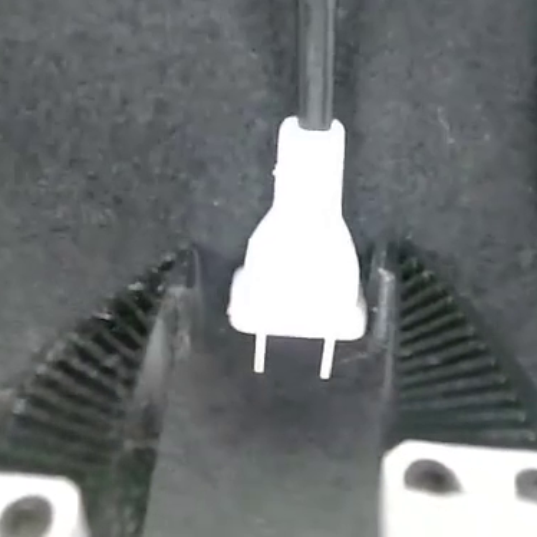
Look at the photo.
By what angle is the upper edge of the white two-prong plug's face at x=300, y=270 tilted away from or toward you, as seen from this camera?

toward by 24°

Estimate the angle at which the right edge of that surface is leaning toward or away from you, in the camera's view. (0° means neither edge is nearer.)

toward by 3°

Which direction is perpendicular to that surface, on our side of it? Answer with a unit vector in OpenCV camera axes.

(-0.10, 0.40, -0.91)

